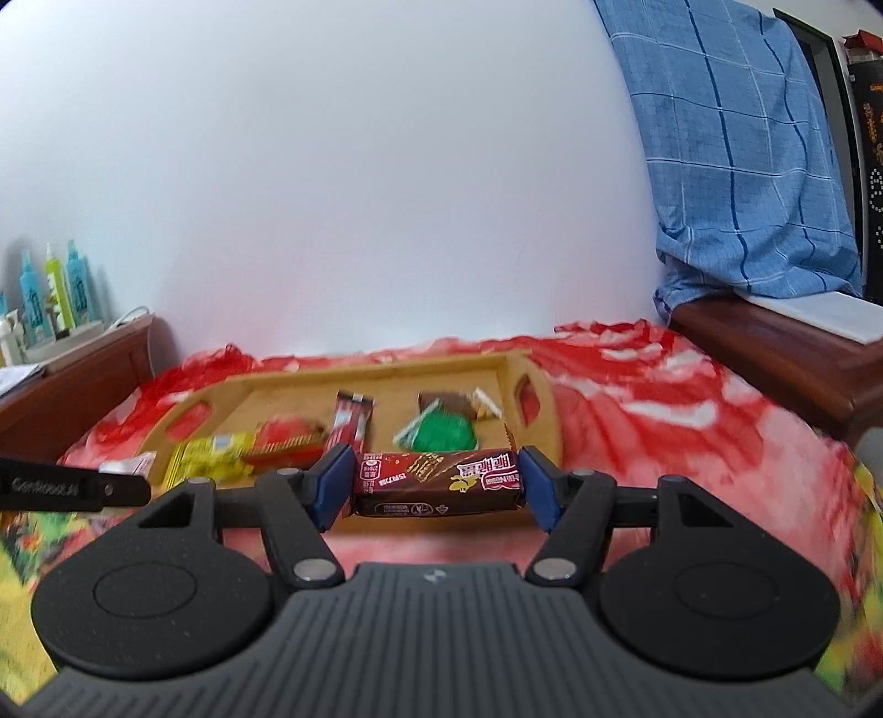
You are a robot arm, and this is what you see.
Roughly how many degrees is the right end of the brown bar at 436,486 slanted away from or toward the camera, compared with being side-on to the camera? 2° toward
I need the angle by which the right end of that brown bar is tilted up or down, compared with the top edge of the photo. 2° up
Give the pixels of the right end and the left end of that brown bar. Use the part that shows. 521,482 and 351,487
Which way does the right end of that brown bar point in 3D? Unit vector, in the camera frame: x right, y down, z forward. [1.00, -0.04, 0.00]
